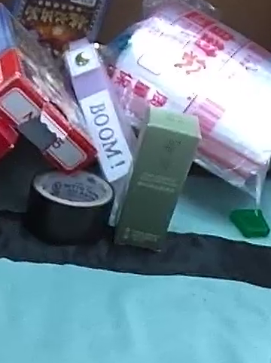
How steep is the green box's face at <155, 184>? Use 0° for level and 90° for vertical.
85°.

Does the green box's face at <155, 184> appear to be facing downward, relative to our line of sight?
Yes.

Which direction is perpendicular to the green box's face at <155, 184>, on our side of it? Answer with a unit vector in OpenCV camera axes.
[-0.07, 0.44, -0.90]

